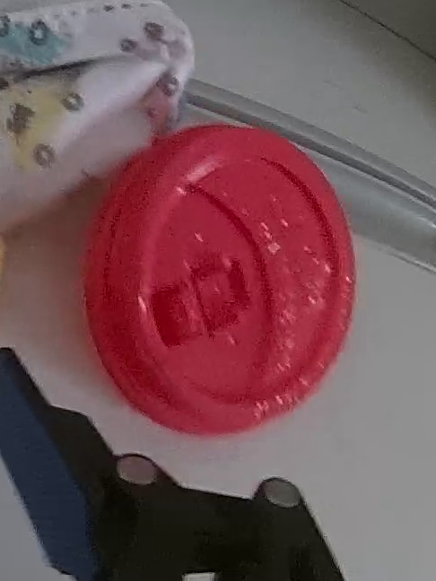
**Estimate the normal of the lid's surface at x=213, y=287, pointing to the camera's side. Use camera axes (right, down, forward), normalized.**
[0.44, 0.01, -0.90]

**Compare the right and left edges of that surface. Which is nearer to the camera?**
Left

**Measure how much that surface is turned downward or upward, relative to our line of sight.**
0 degrees

